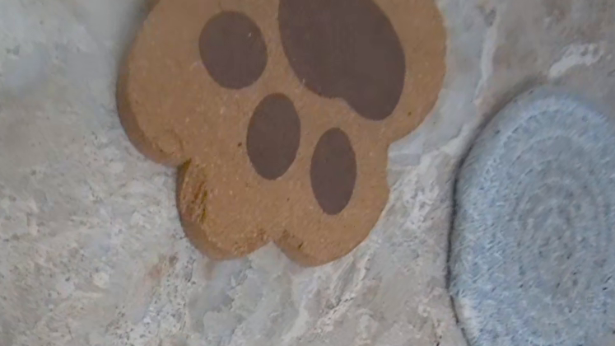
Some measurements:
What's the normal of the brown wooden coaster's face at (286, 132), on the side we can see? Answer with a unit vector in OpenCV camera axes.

(0.66, -0.25, -0.71)

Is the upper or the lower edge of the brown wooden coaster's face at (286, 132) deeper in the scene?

upper

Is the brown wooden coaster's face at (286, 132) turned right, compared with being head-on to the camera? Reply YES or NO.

YES

